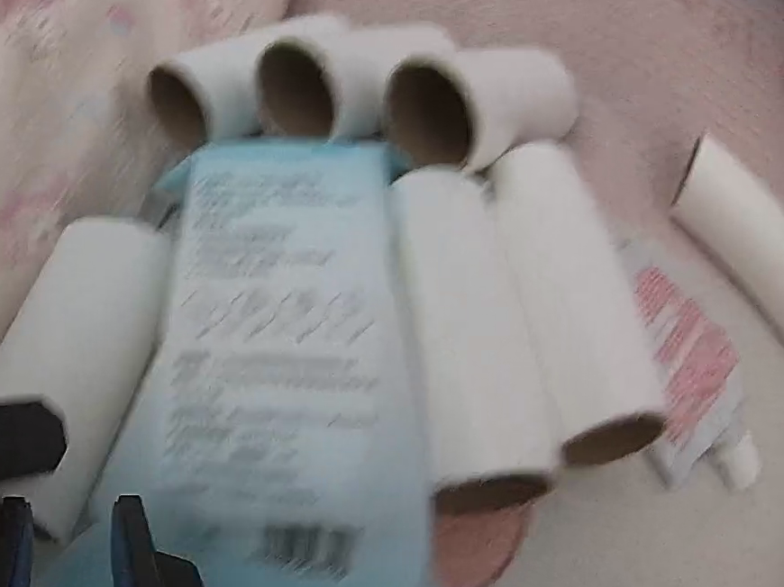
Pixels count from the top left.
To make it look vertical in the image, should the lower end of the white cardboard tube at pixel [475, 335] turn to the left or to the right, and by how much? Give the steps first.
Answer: Ends: lower [497, 509]; upper [427, 167]
Result: Turn it to the left by 12°.
